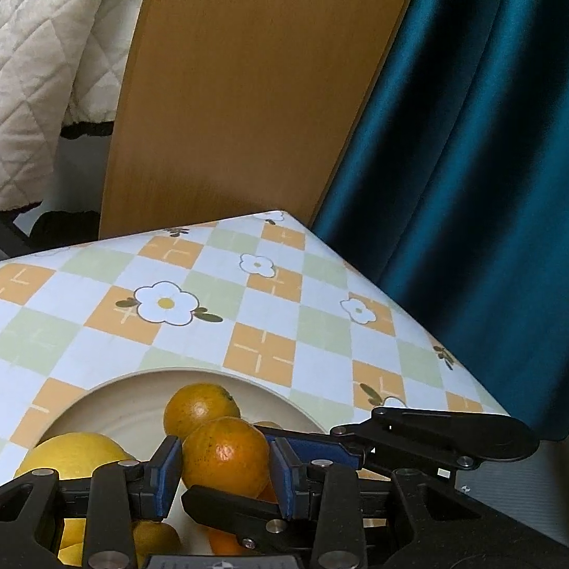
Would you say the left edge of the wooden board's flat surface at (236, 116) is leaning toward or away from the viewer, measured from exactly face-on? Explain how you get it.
Normal (right, down, forward): x=0.23, y=0.62, z=-0.75
Result: Toward the viewer

